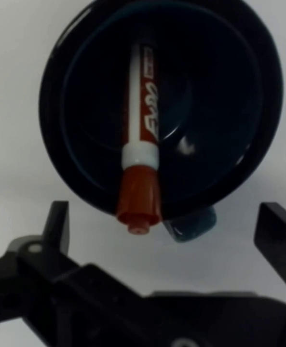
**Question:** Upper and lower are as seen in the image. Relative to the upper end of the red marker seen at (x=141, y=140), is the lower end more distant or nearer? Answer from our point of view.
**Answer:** nearer

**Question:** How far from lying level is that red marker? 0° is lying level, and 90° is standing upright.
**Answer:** 45°

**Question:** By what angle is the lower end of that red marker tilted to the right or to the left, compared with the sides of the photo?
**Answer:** left by 1°

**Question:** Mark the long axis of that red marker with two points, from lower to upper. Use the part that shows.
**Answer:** (x=139, y=234) and (x=143, y=41)

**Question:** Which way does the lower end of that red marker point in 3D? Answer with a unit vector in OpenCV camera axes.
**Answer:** (-0.02, 0.89, -0.46)

